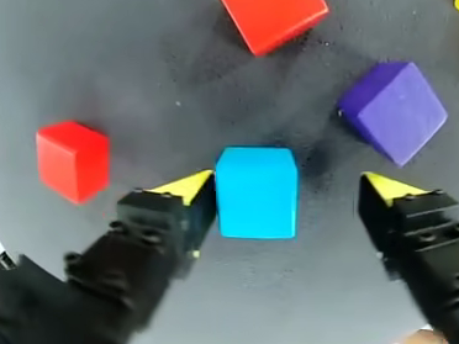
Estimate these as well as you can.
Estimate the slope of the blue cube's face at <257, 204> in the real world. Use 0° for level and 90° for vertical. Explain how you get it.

Normal (right, down, forward): [-0.14, 0.34, -0.93]
Up: [-0.15, 0.38, -0.91]
Result: 3 deg

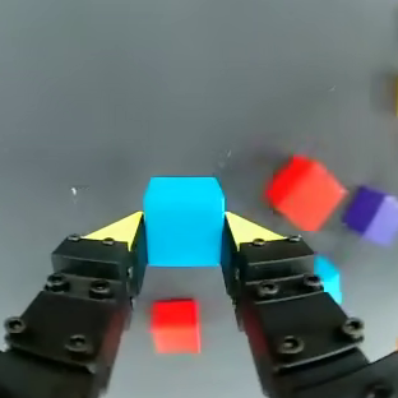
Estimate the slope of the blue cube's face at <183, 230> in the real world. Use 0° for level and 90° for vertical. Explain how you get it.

Normal (right, down, forward): [-0.01, 0.29, -0.96]
Up: [0.05, 0.33, -0.94]
Result: 4 deg

